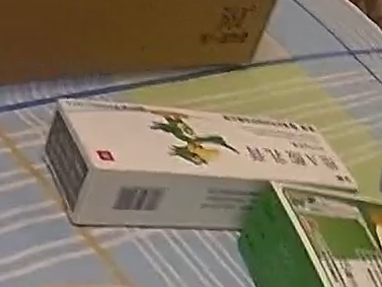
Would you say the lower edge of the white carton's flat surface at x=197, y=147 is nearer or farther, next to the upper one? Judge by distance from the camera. nearer
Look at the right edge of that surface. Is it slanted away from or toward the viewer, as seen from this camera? away from the viewer
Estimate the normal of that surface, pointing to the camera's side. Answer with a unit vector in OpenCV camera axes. (0.38, -0.77, -0.51)
